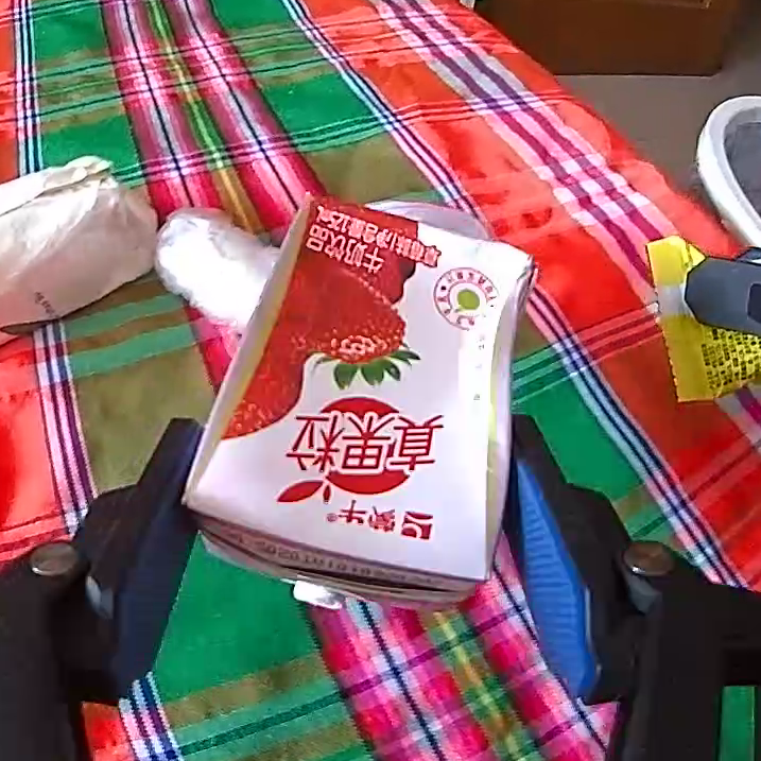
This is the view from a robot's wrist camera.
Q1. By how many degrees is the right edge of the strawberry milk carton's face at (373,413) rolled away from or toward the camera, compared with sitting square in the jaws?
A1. 1 deg away

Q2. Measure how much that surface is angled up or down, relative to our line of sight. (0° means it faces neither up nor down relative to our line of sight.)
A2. 26 deg up

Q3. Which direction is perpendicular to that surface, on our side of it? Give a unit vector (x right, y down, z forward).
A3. [0.08, -0.48, -0.87]

